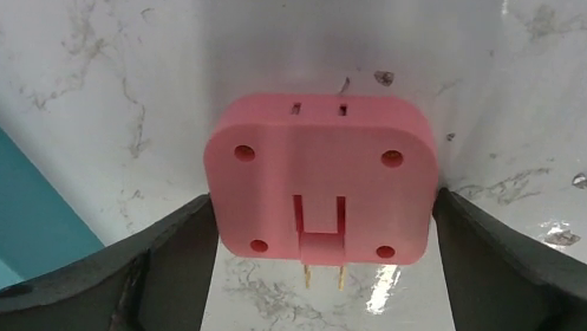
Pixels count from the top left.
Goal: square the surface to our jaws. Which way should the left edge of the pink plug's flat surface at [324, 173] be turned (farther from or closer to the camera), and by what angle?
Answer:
Turn it closer to the camera by 4 degrees.
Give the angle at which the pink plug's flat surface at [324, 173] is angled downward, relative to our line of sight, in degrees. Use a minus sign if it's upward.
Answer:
38
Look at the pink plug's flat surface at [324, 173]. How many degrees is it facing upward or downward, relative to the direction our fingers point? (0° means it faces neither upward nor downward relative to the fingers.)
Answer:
Up by 16 degrees.
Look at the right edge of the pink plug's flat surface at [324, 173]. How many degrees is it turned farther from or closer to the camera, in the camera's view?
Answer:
Closer by 6 degrees.
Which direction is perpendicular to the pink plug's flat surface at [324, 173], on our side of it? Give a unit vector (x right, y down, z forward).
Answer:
(-0.14, 0.60, -0.79)
